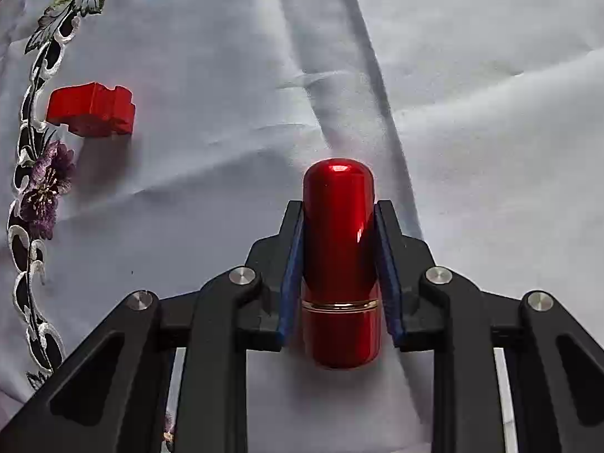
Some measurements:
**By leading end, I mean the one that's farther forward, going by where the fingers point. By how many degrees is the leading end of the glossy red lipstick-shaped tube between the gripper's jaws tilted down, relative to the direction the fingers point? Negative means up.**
-59

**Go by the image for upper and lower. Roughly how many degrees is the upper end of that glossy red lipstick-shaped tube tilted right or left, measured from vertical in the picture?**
1 degree left.

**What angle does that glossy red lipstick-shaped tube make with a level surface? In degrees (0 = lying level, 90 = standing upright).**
2 degrees.

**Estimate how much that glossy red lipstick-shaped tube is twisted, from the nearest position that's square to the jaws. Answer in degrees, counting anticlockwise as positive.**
1

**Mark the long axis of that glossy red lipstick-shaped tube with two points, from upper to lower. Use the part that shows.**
[338, 158] and [342, 368]

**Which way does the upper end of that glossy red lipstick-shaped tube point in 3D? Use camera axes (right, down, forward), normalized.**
x=0.00, y=-1.00, z=-0.02

